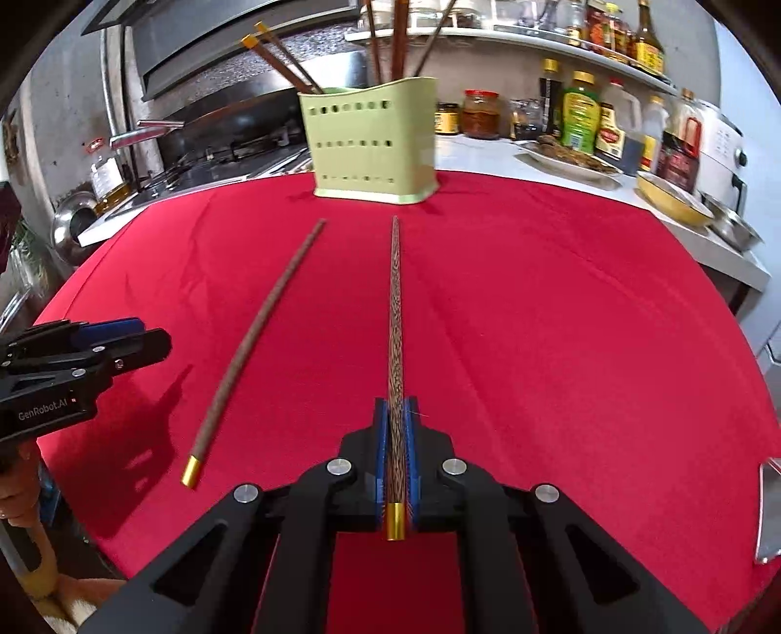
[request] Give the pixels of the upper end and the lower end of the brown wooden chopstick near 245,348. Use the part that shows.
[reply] 323,219 and 186,486
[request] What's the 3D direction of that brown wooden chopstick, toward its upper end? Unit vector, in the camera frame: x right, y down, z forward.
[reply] [0.13, -0.69, 0.71]
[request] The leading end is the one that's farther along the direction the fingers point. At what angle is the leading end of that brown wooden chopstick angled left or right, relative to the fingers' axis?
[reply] right by 8 degrees
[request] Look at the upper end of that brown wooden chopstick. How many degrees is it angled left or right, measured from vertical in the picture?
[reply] right by 27 degrees
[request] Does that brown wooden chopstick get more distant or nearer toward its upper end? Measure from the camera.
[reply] more distant
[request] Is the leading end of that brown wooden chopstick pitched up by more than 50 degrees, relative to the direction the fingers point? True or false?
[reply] false
